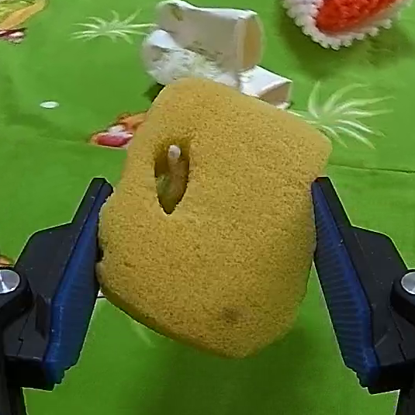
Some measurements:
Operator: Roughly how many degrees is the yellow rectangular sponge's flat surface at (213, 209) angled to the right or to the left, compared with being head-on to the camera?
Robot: right by 6 deg
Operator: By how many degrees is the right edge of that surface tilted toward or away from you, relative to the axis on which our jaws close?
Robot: away by 5 deg
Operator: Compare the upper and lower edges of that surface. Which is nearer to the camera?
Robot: lower
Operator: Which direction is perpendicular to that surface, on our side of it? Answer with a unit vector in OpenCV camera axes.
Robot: (0.09, -0.26, -0.96)
